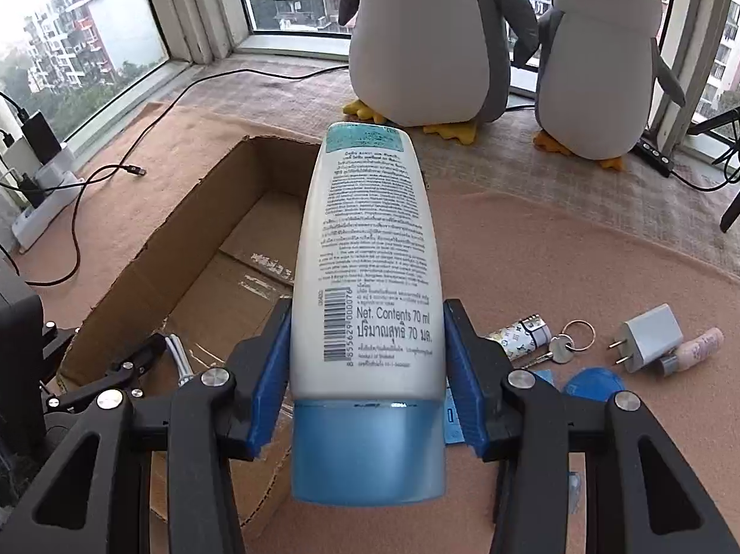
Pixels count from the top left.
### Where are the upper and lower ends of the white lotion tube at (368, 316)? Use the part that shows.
(370, 123) and (366, 505)

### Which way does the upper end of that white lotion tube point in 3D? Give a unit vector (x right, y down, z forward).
(0.01, -0.92, 0.39)

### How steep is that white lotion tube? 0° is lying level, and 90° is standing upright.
8 deg

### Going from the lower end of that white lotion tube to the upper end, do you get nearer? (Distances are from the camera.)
No

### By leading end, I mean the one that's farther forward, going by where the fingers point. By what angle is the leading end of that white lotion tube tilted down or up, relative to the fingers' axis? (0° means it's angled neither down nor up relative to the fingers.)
Up by 42 deg

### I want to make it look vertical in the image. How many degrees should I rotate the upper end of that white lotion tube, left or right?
Turn it left by 1 deg

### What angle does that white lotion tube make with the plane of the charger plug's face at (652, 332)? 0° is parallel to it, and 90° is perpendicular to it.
7 deg

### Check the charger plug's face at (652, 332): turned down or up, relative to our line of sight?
Up

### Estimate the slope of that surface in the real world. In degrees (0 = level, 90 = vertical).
1 deg

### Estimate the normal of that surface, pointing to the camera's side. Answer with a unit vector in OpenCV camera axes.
(-0.07, -0.51, -0.86)

